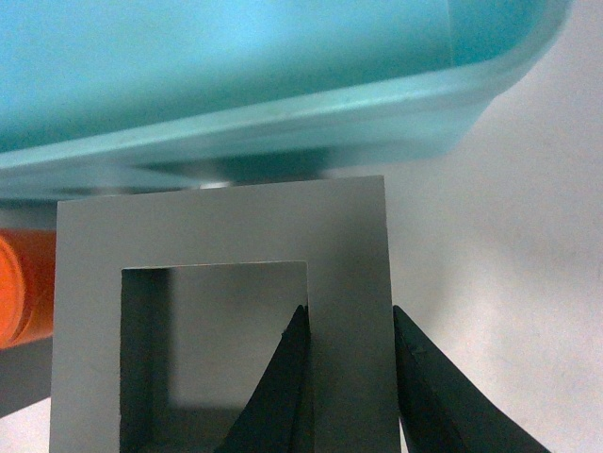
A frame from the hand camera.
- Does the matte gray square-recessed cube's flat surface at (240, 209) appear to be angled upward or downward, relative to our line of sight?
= up
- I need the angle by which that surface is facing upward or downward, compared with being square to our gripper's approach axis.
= 37 degrees up
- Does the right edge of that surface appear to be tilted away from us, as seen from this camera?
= no
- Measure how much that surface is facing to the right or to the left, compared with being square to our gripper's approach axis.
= 9 degrees left
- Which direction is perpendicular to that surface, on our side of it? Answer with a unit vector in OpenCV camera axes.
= (-0.12, -0.13, -0.98)
